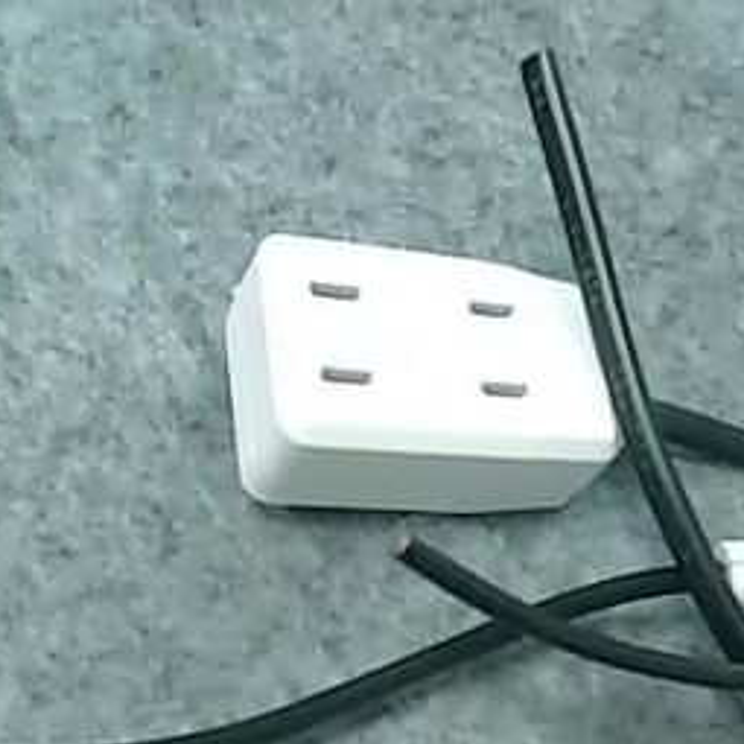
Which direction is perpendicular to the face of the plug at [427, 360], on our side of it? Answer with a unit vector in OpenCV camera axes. x=0.32, y=-0.47, z=-0.82
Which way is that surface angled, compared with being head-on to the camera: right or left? Right.
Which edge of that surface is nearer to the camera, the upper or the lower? The lower edge.
